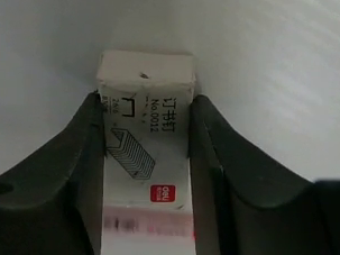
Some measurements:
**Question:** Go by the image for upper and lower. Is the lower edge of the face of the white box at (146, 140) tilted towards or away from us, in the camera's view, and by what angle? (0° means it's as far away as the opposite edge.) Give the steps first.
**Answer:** Normal (right, down, forward): x=0.01, y=0.60, z=-0.80
Result: away by 39°

